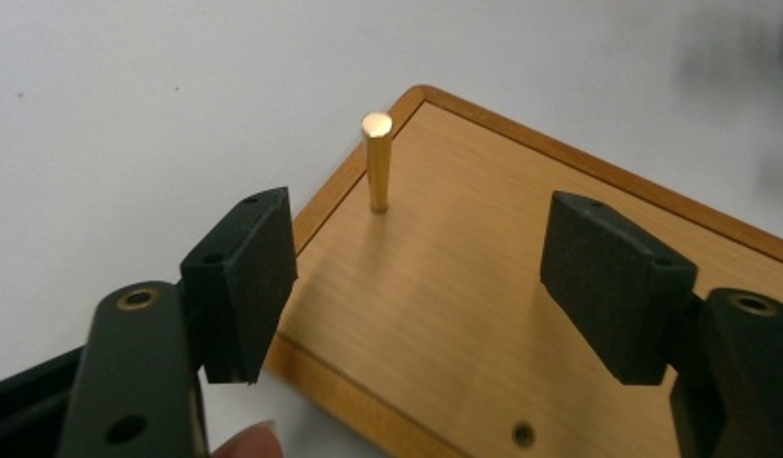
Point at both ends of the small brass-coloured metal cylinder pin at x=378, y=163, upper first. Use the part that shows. x=377, y=113 and x=379, y=212
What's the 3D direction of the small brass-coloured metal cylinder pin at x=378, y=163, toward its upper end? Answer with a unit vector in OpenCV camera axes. (0.01, -0.54, -0.84)
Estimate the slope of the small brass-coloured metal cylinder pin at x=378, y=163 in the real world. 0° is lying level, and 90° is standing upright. 87°
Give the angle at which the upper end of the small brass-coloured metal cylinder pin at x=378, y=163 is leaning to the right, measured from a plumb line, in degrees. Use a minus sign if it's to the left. -2
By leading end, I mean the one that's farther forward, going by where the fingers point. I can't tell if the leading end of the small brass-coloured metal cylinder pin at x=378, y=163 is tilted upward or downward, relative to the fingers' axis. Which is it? downward
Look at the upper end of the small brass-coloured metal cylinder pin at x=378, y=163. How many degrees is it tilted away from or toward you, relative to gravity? away from me by 2°
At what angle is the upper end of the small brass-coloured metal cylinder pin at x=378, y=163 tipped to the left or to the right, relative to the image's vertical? to the left by 1°
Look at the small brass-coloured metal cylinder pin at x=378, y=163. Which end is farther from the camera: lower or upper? the lower end
